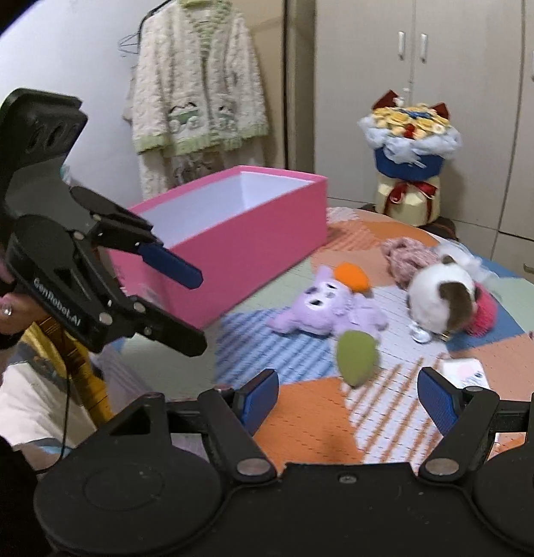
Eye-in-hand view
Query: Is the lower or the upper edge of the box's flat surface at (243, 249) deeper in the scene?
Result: Lower
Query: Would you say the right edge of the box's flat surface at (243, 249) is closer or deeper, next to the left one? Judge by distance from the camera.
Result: Deeper
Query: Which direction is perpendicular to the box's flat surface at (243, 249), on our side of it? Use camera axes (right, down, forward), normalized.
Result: (0.71, 0.31, -0.63)
